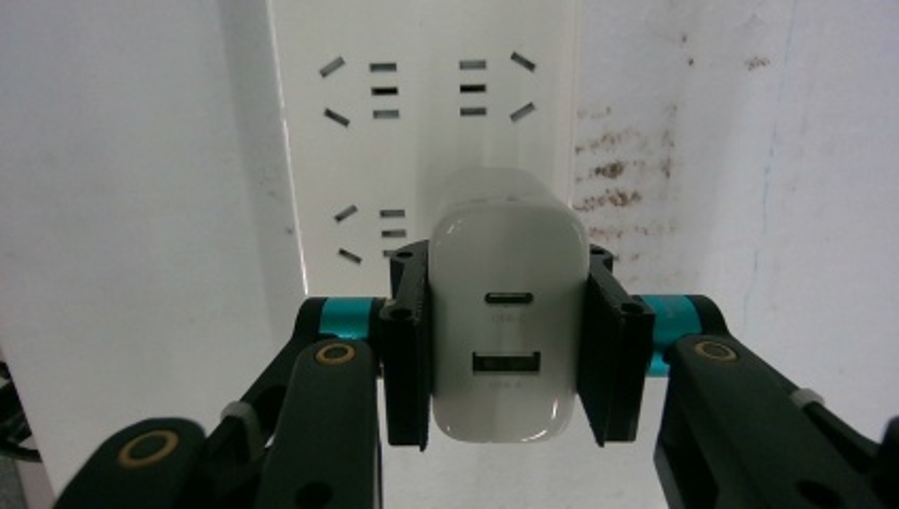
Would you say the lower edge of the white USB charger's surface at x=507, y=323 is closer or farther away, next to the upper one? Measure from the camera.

Farther away.

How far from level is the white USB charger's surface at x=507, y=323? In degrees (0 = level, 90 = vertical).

3°.

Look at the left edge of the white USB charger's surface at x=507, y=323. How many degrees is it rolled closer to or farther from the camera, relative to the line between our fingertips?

1° farther from the camera.

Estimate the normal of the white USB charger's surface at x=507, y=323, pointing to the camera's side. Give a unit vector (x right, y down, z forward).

x=-0.01, y=0.26, z=-0.97

